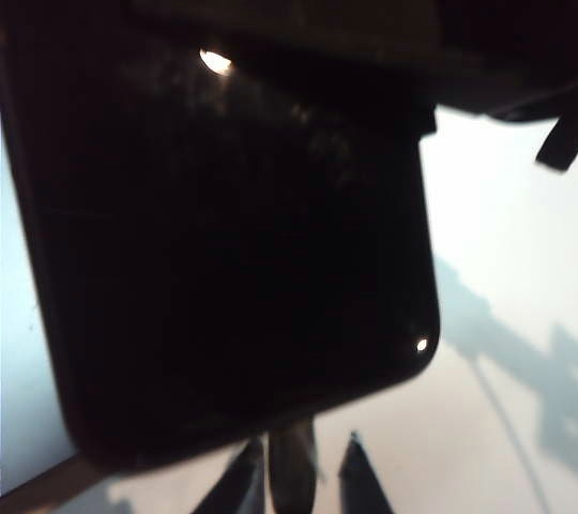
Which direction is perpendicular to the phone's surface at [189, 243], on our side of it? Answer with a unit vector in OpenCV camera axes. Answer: x=0.38, y=-0.05, z=-0.93
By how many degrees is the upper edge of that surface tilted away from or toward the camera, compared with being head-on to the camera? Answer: away from the camera by 4 deg
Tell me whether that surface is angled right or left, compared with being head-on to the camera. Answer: right
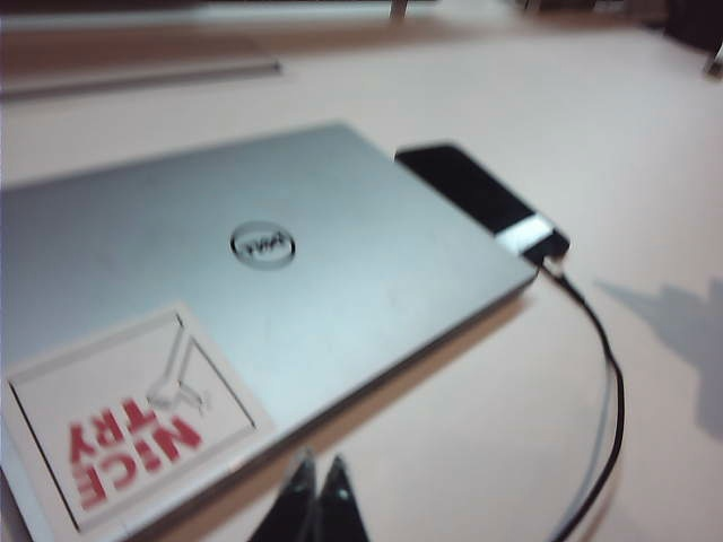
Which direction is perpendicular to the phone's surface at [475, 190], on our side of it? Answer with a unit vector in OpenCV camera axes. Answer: x=0.21, y=-0.72, z=-0.66
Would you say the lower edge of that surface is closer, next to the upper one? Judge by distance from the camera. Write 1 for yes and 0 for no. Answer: 1
